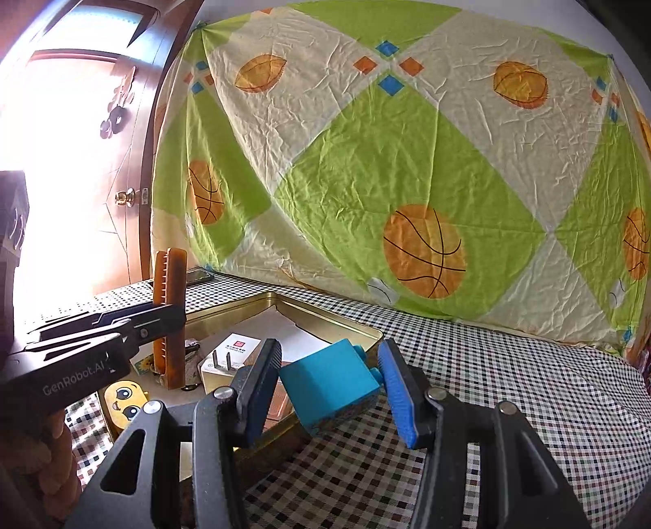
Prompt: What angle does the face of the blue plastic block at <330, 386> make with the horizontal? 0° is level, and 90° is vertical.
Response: 27°

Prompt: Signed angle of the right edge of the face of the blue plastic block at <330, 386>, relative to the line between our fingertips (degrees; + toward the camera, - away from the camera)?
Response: 2

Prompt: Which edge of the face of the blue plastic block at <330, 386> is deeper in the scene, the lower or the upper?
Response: Upper

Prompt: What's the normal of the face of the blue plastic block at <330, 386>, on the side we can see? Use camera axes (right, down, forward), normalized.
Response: (-0.04, -0.77, -0.64)

